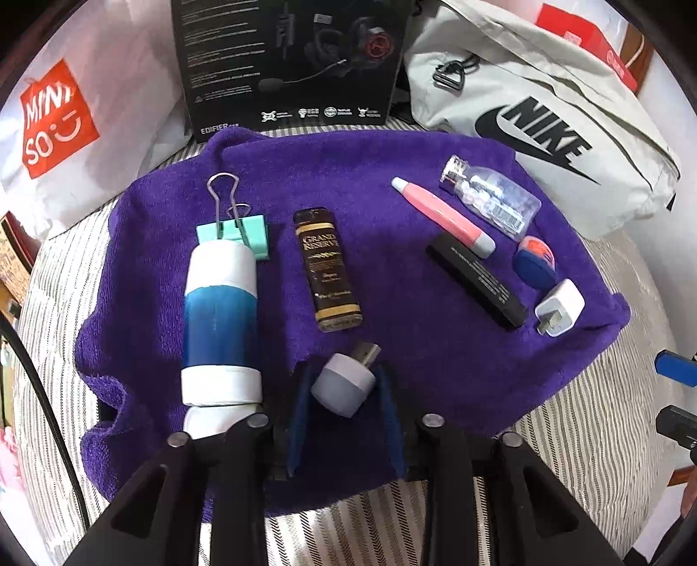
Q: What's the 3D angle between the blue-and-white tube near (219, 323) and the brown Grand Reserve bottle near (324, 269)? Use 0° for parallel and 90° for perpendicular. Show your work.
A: Ends: upper (227, 240); lower (219, 407)
Axis, lower to upper (right, down, forward): [-0.14, -0.87, 0.47]
Other ends: upper (308, 207); lower (340, 330)
Other axis, lower to upper: [-0.26, -0.85, 0.45]
Result: 7°
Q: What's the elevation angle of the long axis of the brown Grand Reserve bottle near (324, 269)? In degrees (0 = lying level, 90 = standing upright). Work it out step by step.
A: Ends: lower (340, 330); upper (308, 207)
Axis, upper to lower (right, down, forward): [0.26, 0.85, -0.45]
Up: [0.11, -0.49, -0.87]
Result: 0°
